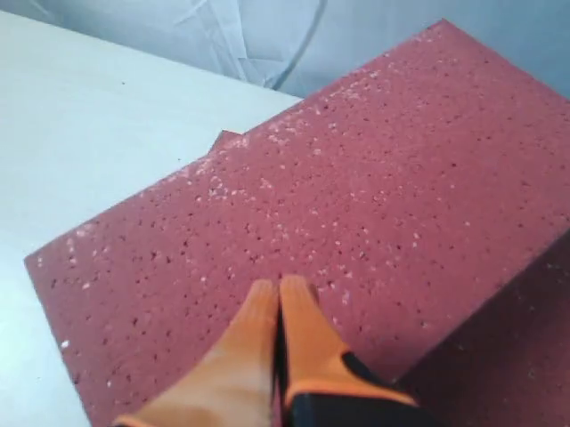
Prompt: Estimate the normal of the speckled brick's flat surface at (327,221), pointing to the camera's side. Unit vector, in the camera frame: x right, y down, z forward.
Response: [-0.05, -0.47, -0.88]

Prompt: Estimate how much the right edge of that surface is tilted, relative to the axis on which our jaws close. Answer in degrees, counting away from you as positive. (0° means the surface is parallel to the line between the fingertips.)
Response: -5

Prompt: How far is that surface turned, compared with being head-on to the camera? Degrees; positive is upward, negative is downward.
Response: 27

